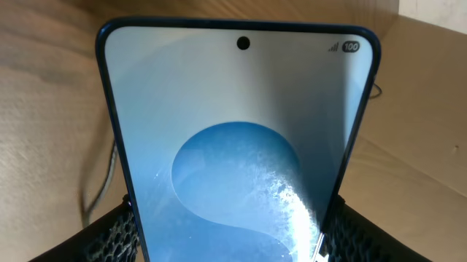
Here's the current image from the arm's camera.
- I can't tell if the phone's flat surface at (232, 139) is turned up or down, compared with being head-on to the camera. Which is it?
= Down.
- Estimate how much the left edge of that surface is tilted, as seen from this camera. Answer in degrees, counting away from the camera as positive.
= -1
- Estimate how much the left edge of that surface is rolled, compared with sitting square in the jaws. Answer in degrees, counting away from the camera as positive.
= -2
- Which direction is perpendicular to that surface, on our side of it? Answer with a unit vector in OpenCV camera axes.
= [0.02, 0.43, -0.90]
